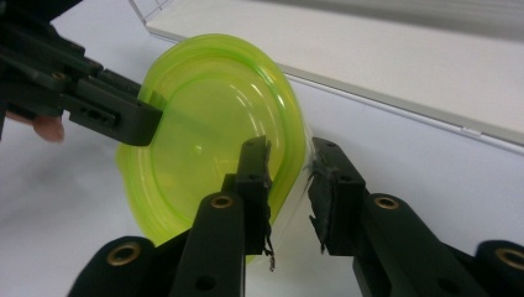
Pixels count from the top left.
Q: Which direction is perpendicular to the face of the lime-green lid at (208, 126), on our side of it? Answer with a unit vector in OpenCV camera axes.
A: (-0.26, -0.09, -0.96)
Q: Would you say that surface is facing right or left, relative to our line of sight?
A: Left.
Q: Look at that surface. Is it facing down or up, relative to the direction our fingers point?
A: Up.
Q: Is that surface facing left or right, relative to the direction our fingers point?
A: Left.
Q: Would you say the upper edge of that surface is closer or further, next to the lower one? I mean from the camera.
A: Further.
